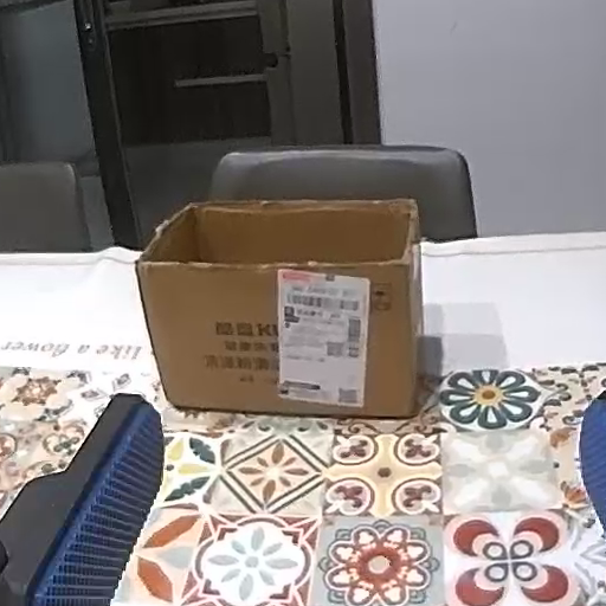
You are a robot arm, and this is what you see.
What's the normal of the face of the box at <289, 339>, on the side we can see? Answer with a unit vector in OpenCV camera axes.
x=-0.20, y=0.49, z=-0.85
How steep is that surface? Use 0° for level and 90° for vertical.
90°.
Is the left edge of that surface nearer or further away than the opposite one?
Further away.
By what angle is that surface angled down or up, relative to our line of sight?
Down by 33°.
